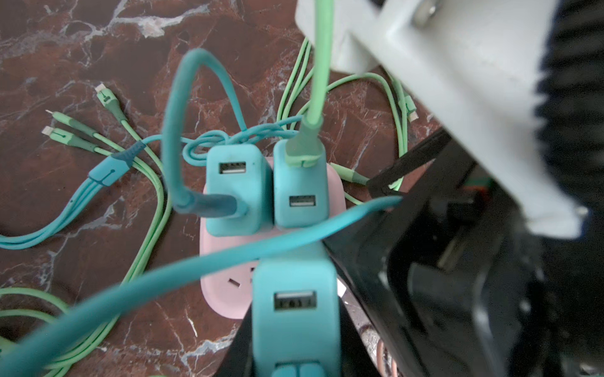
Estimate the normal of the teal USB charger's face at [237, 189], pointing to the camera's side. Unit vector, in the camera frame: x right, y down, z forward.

(0.03, -0.15, -0.99)

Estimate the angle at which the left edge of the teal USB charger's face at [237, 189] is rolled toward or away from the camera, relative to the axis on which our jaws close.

0°

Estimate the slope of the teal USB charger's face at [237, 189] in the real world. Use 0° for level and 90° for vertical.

2°

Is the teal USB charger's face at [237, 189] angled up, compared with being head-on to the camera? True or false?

true

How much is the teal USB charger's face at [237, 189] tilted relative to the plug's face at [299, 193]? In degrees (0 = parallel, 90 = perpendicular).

4°

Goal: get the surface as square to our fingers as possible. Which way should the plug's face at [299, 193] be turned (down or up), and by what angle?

turn it 35° down

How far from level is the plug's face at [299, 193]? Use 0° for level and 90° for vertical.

3°

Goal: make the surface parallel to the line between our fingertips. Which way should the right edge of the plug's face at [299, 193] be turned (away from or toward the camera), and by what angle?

turn it 5° toward the camera

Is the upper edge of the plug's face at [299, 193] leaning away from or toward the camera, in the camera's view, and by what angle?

6° away from the camera

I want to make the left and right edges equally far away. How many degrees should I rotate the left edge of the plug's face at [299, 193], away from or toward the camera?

turn it 5° away from the camera

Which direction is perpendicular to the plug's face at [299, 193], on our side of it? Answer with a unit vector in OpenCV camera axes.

(0.10, -0.13, -0.99)

